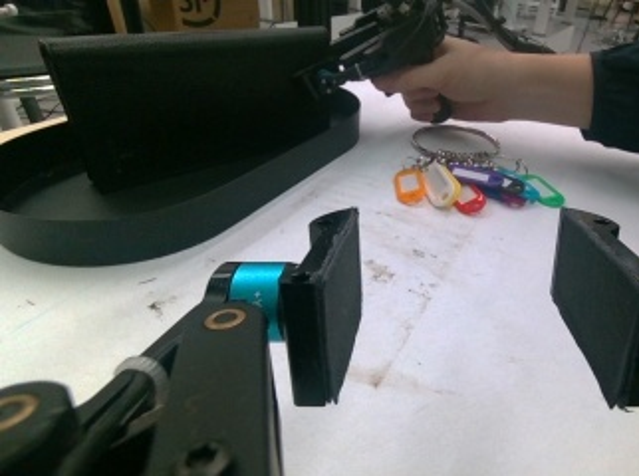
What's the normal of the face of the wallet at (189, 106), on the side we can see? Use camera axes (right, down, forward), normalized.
x=0.57, y=0.50, z=-0.65
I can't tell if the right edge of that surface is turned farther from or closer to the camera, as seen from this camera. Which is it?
farther
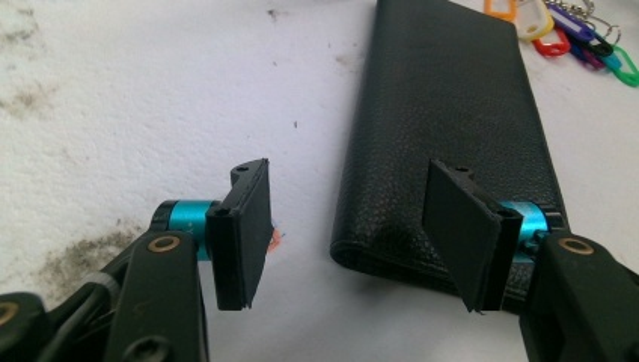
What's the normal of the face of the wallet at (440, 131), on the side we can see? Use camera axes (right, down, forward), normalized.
x=0.18, y=-0.52, z=-0.83
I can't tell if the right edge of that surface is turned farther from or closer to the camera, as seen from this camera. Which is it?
farther
